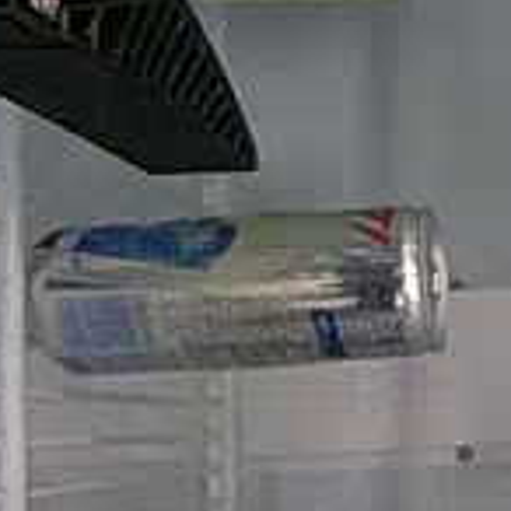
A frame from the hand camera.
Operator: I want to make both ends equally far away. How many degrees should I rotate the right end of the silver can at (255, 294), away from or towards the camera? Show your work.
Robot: Ends: right (447, 285); left (28, 306)
Axis, left to right (right, down, forward): [0.95, -0.07, -0.32]
Result: turn it 20 deg away from the camera
